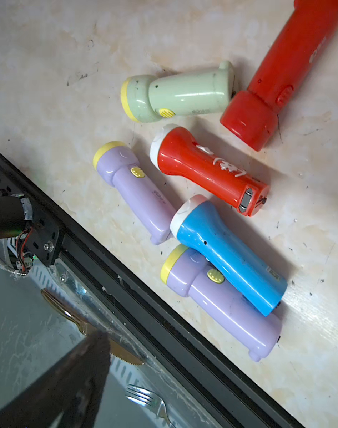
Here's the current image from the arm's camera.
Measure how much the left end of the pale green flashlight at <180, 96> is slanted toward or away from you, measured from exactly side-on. away from me by 31 degrees
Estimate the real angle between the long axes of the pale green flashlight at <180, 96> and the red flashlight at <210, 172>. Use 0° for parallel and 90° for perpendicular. 28 degrees
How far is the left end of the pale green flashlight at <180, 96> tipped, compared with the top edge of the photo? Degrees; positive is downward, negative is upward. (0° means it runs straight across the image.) 8
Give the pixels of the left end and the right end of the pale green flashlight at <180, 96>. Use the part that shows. <122, 104> and <236, 87>
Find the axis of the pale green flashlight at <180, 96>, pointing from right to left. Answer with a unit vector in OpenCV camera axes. x=-0.83, y=-0.05, z=0.56
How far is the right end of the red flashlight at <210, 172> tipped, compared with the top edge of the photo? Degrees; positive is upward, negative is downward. -32
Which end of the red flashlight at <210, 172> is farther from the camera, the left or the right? the left end
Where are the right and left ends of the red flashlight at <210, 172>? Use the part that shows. <263, 204> and <154, 137>
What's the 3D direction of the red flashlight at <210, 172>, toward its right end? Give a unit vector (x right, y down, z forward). x=0.73, y=0.51, z=-0.46
